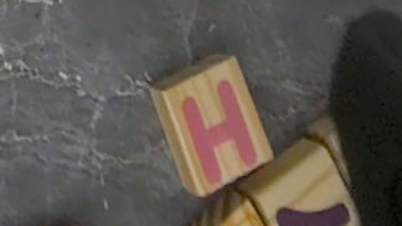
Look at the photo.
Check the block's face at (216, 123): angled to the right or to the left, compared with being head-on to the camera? Right.
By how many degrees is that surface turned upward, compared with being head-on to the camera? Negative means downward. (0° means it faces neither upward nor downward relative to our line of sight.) -6
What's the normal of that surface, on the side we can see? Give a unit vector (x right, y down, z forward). x=0.41, y=0.09, z=-0.91
